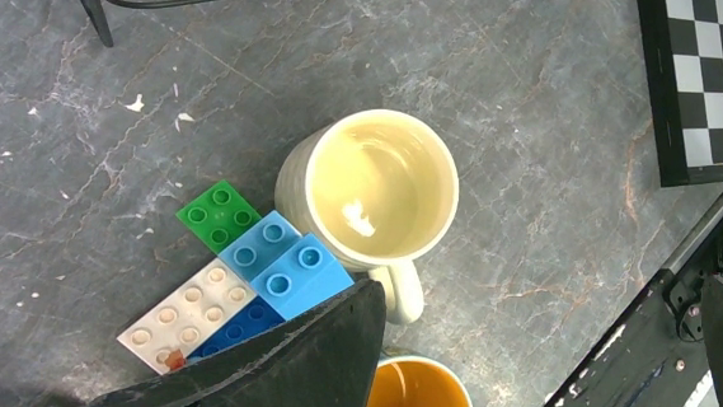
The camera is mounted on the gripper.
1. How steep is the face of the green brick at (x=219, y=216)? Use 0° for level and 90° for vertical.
3 degrees
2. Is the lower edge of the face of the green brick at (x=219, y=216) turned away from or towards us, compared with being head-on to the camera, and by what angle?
Towards by 6 degrees
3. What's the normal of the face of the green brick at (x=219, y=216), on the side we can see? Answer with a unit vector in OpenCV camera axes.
x=0.19, y=-0.13, z=-0.97
